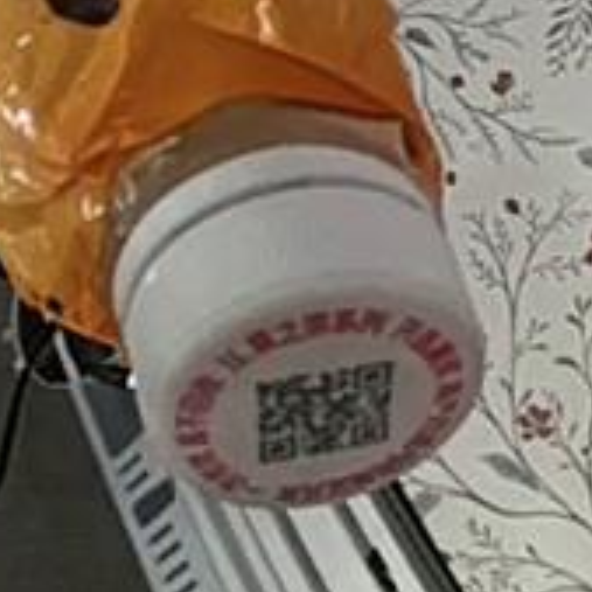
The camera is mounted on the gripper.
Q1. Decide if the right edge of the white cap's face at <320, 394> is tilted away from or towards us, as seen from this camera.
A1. away

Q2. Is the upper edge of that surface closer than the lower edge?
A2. yes

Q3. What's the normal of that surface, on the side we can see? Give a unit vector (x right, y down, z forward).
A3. x=0.19, y=0.67, z=-0.72

